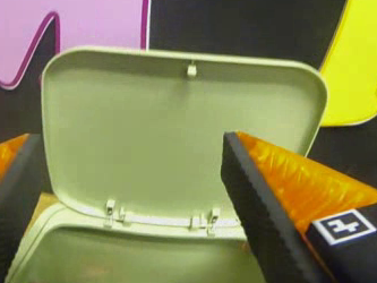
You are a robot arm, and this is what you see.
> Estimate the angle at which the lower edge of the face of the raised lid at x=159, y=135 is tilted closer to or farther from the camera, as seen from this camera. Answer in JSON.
{"direction": "farther", "degrees": 37}
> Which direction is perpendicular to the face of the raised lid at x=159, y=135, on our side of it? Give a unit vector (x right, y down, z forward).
(0.01, 0.62, -0.78)
